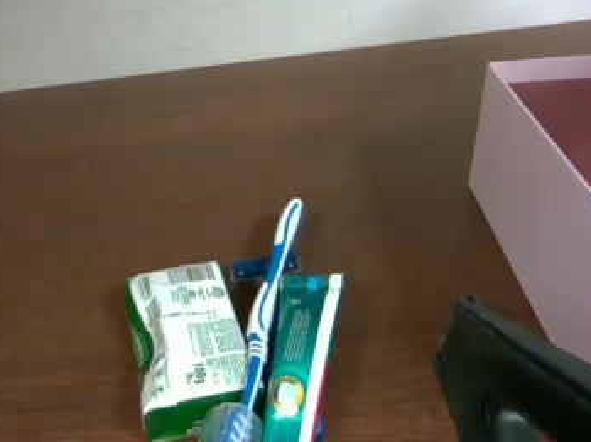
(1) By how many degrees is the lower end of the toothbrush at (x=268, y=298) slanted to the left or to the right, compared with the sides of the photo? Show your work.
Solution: Ends: lower (x=241, y=406); upper (x=292, y=198)
Result: 14° to the left
